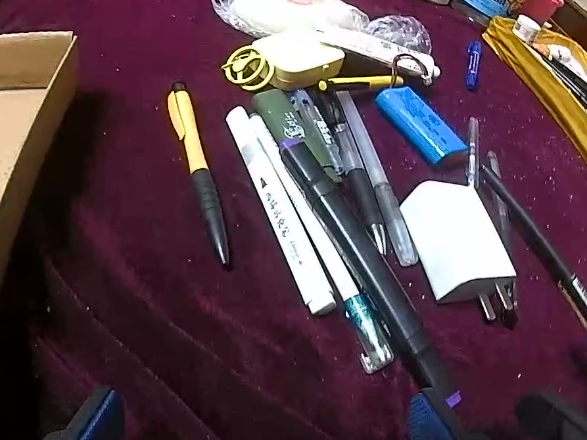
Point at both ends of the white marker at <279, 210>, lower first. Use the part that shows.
<326, 313> and <231, 109>
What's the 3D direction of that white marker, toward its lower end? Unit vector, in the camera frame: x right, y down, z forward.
x=0.37, y=0.79, z=-0.50
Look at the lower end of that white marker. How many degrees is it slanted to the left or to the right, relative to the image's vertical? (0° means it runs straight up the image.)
to the right by 25 degrees
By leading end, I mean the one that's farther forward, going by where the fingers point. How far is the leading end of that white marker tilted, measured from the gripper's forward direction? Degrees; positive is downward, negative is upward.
-49
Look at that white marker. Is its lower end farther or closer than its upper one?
closer
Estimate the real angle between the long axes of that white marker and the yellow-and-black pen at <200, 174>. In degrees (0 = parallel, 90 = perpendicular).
2 degrees
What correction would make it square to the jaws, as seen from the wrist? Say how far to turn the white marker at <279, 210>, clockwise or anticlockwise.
turn it clockwise by 26 degrees
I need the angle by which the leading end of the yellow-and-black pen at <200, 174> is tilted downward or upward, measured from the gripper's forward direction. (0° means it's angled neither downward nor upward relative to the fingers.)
upward by 49 degrees
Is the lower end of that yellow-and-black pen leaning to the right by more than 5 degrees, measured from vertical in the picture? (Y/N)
Y
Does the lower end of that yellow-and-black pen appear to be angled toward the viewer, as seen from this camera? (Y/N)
Y
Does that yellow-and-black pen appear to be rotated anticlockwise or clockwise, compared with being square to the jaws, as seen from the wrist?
anticlockwise
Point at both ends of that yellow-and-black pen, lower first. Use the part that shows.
<228, 267> and <172, 83>
